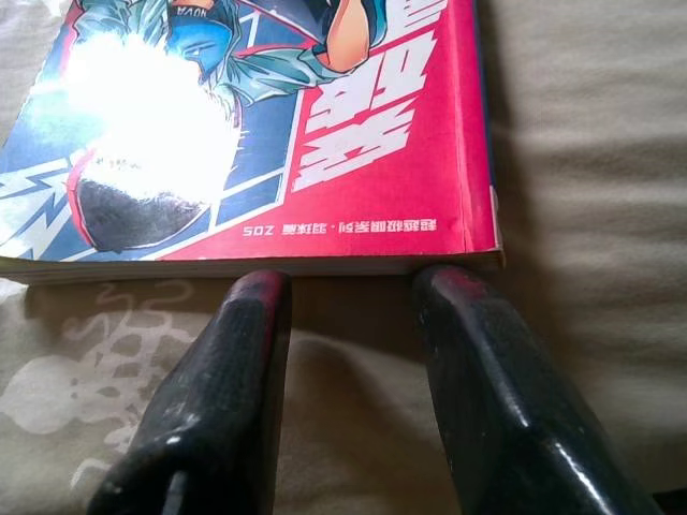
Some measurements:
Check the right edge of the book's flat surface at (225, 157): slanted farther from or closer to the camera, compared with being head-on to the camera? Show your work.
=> Normal (right, down, forward): (-0.20, -0.37, -0.91)
Result: Closer
